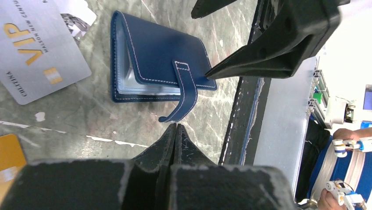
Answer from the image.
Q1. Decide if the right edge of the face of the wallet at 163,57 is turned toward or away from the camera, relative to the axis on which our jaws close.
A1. away

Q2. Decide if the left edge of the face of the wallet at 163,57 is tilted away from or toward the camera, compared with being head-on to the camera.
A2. toward

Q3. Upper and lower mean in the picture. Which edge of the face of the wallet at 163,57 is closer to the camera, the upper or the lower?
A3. lower

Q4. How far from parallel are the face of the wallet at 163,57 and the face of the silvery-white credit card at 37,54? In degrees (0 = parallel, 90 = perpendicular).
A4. 29 degrees

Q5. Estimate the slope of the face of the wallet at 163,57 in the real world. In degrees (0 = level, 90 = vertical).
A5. 28 degrees

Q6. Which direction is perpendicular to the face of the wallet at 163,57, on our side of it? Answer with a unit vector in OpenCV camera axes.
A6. x=0.64, y=-0.39, z=-0.66

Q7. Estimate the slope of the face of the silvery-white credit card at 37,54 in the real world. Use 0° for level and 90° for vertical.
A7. 1 degree

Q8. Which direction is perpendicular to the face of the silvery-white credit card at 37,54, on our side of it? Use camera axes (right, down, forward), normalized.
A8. x=0.69, y=0.11, z=-0.71

